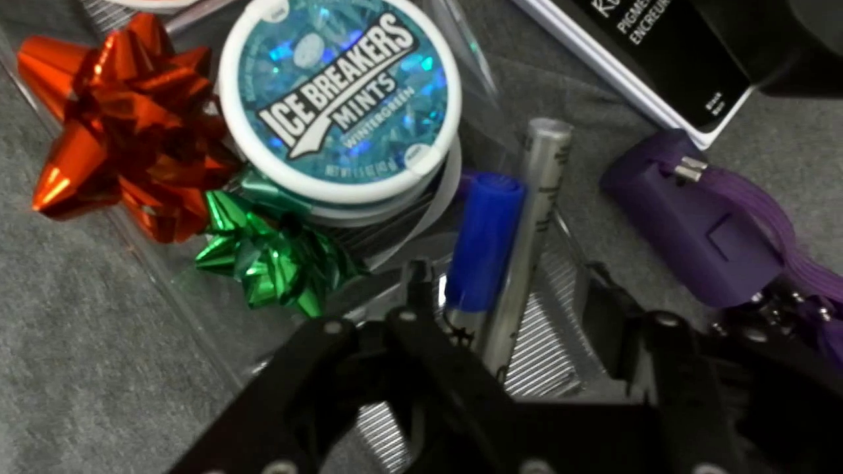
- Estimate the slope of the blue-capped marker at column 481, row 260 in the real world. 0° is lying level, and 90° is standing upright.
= 16 deg
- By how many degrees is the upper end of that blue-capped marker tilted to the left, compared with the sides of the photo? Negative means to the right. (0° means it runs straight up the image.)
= -14
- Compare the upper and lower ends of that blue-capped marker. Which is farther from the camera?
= The lower end
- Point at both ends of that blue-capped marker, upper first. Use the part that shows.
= column 502, row 175 and column 459, row 345
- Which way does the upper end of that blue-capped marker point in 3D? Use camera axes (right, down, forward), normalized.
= x=0.17, y=-0.90, z=-0.41
